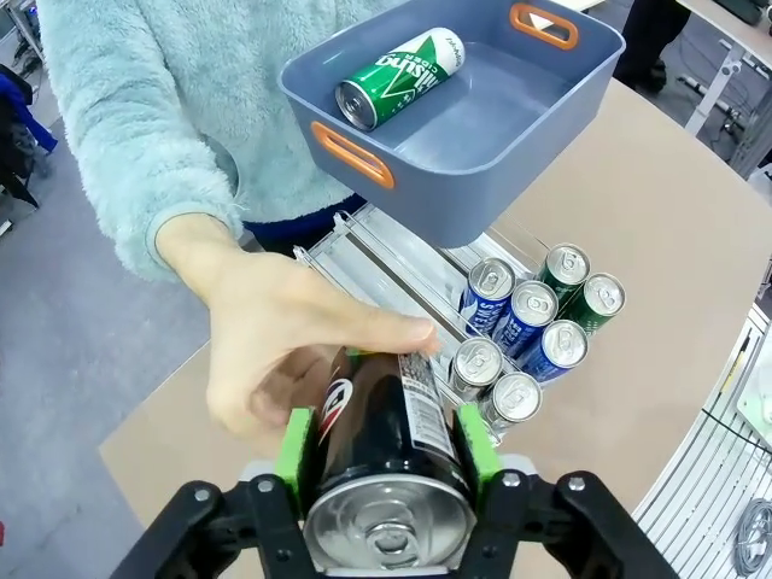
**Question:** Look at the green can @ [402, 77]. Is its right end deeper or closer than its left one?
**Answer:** Deeper

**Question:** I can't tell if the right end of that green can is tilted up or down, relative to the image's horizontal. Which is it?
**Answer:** Up

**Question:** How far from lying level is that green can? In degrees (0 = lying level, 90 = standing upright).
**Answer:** 2 degrees

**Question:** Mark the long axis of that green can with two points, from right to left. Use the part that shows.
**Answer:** [459, 38] and [347, 118]

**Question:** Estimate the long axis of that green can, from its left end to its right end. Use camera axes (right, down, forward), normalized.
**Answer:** (0.69, -0.69, 0.21)

